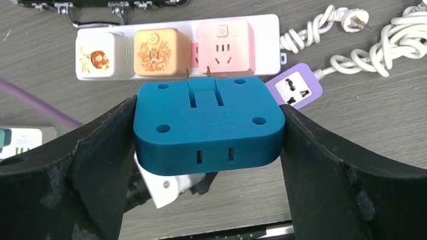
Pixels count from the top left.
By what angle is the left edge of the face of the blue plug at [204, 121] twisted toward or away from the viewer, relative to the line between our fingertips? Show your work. Normal (right, down, forward): [0.01, -0.79, -0.61]
Line between the fingertips: [1.00, 0.01, 0.00]
Result: 1° toward the viewer
